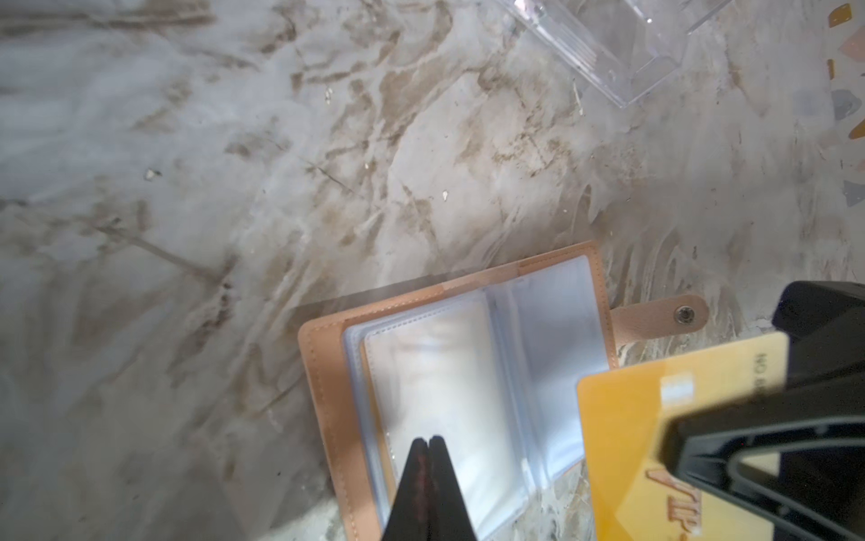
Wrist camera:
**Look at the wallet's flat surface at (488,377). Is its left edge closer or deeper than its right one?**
Closer

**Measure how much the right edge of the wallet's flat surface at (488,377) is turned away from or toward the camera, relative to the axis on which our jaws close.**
Away by 27 deg

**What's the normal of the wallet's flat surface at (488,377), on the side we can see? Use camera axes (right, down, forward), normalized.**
(0.47, -0.06, -0.88)

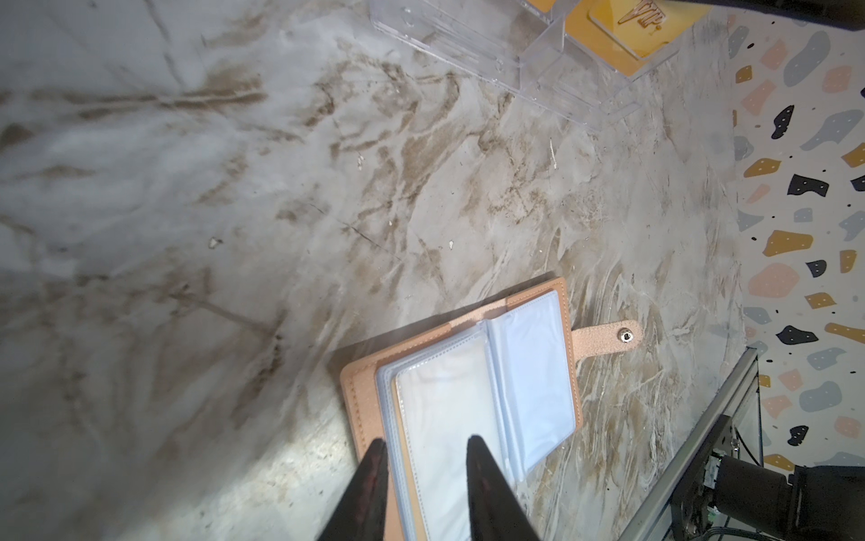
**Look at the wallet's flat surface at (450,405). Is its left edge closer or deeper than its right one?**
Closer

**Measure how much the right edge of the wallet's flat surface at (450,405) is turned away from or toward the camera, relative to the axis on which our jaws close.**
Away by 35 deg

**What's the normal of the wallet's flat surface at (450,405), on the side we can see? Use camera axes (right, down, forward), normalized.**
(0.59, -0.02, -0.81)

